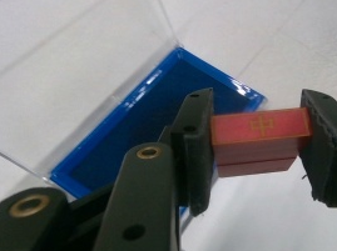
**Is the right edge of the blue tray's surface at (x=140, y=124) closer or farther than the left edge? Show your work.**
Normal (right, down, forward): x=-0.08, y=-0.45, z=-0.89
Result: Closer.

